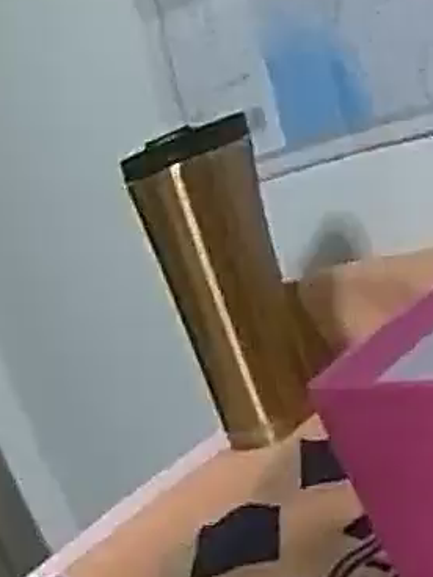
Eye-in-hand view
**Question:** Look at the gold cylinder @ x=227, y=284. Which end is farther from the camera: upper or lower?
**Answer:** lower

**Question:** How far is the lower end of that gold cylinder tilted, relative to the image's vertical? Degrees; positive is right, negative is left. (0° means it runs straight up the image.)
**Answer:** 17

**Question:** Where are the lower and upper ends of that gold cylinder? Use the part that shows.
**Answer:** x=280, y=438 and x=184, y=128

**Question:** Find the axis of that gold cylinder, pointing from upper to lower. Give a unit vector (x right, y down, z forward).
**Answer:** [0.34, 0.92, 0.19]

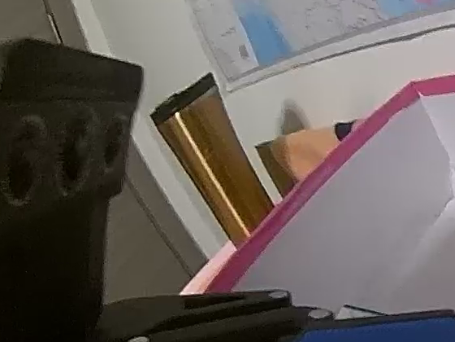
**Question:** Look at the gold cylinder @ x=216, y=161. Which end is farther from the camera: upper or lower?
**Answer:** lower

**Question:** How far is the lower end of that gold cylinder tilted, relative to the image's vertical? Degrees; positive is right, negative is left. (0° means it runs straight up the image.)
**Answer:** 29

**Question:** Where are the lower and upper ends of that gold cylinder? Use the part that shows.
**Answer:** x=256, y=230 and x=180, y=90

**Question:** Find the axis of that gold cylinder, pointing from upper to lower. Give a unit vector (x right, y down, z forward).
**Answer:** [0.52, 0.81, 0.28]

